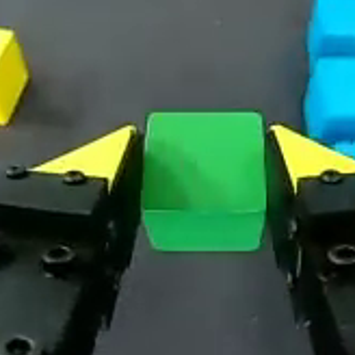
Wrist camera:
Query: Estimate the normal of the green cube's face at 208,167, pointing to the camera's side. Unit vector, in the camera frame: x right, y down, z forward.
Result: [-0.07, -0.46, -0.88]
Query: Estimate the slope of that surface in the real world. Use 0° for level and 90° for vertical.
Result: 3°
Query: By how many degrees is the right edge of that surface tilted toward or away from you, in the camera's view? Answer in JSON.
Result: {"direction": "toward", "degrees": 1}
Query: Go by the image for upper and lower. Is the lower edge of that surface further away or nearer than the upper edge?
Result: nearer
